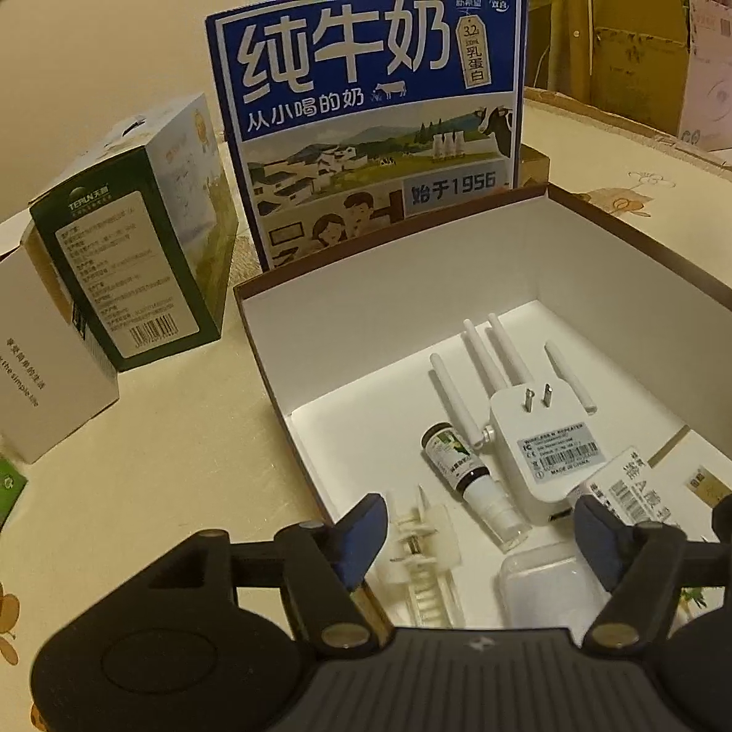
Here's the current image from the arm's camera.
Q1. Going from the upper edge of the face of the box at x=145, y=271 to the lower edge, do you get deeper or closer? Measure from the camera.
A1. deeper

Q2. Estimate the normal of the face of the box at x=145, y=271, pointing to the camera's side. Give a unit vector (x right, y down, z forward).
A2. [0.20, 0.66, -0.73]

